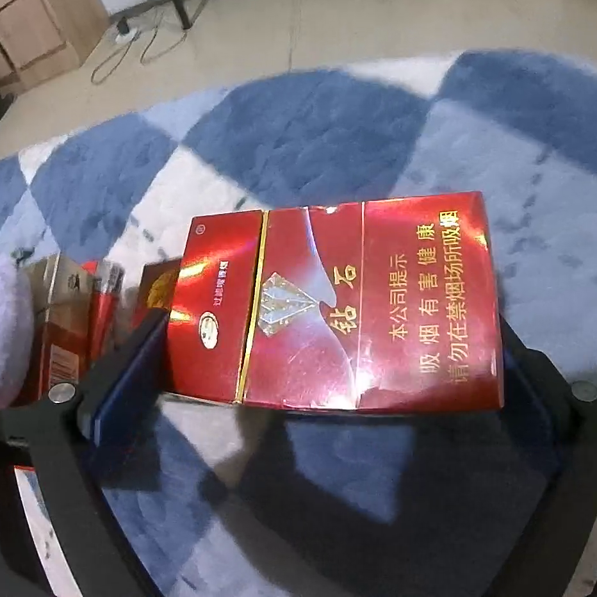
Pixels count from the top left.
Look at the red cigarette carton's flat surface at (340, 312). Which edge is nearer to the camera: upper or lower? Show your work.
Normal (right, down, forward): [-0.29, -0.27, -0.92]
Result: lower
